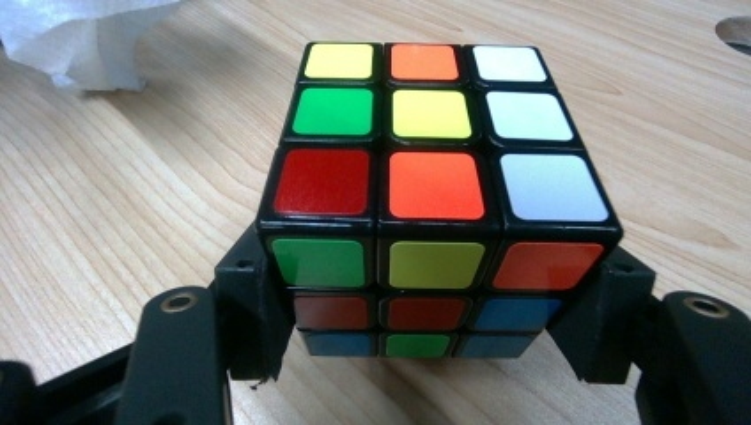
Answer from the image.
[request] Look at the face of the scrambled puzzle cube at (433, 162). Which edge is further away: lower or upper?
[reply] the upper edge
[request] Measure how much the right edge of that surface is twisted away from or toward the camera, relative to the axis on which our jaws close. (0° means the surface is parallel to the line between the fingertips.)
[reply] 0 degrees
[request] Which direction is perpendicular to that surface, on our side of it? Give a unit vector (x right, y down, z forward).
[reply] [0.01, -0.58, -0.82]
